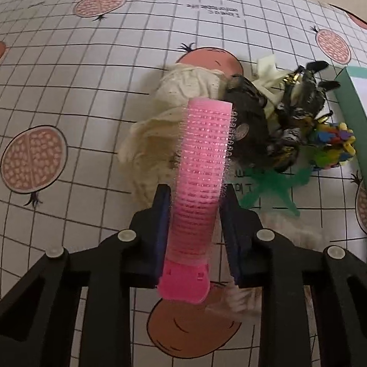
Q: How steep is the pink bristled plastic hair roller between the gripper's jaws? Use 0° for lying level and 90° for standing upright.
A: 26°.
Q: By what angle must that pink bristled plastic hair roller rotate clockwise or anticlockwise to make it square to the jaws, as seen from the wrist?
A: Turn it anticlockwise by 8°.
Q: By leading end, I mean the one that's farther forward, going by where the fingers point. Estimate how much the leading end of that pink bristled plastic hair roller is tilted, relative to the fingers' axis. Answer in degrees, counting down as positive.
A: -74
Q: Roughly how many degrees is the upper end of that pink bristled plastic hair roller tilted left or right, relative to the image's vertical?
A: Right by 8°.
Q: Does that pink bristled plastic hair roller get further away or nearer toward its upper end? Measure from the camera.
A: Nearer.
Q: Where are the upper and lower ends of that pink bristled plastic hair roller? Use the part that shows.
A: (x=210, y=98) and (x=181, y=301)
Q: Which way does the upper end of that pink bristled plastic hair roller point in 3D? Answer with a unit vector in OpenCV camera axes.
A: (0.13, -0.97, -0.21)
